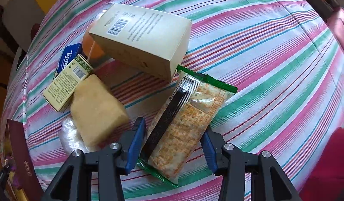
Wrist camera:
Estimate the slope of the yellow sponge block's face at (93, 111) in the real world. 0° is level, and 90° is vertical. 1°
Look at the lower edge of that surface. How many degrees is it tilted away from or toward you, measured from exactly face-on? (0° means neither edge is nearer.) toward me by 13°
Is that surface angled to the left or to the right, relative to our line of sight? to the left
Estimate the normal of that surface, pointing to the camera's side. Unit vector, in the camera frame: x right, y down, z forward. (-0.13, -0.23, -0.96)
